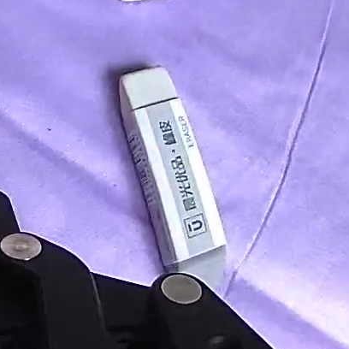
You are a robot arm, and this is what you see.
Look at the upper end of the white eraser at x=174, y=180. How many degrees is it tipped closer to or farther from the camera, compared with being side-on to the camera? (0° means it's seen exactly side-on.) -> 7° farther from the camera
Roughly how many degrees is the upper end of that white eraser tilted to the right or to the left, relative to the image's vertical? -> 17° to the left
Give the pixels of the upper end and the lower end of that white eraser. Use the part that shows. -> x=136, y=69 and x=204, y=292
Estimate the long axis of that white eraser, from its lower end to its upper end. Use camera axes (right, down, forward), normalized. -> x=-0.33, y=-0.94, z=0.12
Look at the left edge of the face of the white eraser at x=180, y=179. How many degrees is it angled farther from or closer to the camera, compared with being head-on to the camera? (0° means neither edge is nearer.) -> 23° closer to the camera
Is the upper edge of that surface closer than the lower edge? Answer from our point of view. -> No
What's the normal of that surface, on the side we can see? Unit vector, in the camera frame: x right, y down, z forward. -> x=0.37, y=-0.25, z=-0.89
